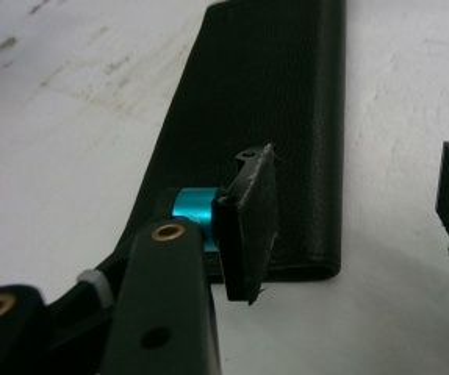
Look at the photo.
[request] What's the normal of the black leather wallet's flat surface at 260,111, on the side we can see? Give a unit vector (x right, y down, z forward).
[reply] x=-0.51, y=-0.51, z=-0.69
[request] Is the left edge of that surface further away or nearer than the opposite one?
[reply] Further away
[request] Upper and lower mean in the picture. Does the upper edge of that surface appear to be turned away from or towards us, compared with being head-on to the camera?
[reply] Away
